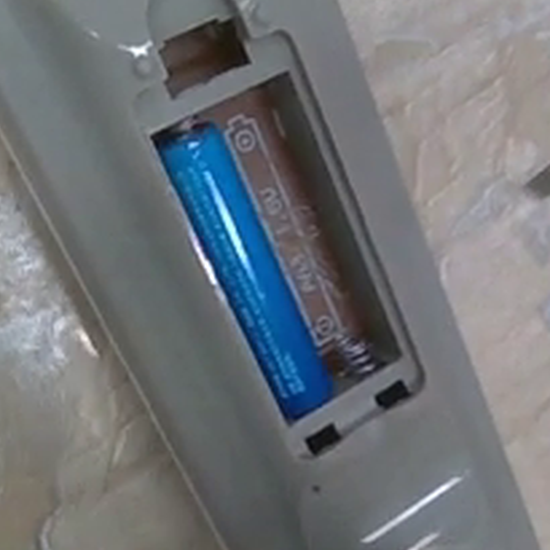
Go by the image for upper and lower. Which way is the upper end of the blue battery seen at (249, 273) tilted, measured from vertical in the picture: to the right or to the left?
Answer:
left
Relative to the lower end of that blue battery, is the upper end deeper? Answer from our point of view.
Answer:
no
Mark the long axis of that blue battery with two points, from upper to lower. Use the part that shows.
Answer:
(184, 127) and (310, 412)
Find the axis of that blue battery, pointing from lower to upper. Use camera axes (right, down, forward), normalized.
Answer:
x=-0.37, y=-0.88, z=-0.28
